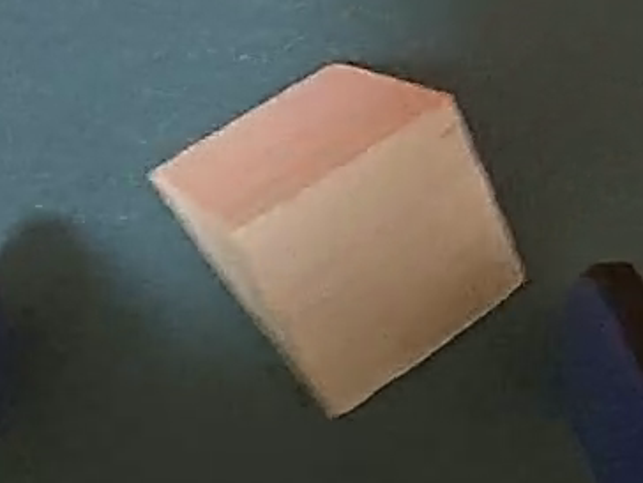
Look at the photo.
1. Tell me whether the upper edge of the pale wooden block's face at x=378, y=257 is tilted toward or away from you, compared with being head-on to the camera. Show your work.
Normal (right, down, forward): (0.47, 0.39, -0.79)
Result: Toward me.
